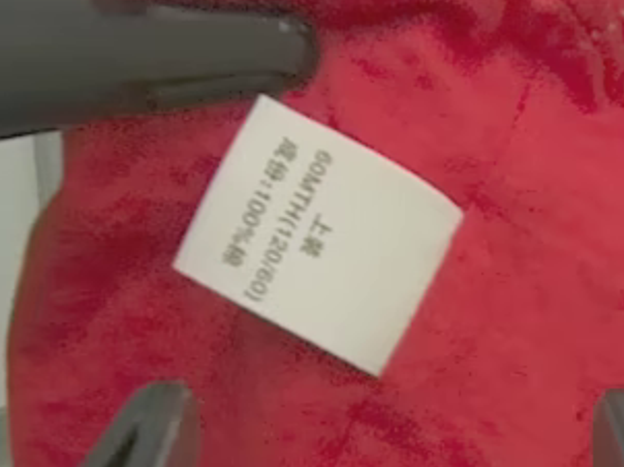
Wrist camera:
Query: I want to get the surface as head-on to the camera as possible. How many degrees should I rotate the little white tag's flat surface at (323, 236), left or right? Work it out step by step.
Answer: Normal (right, down, forward): x=0.13, y=-0.14, z=-0.98
Result: turn it 8 deg left
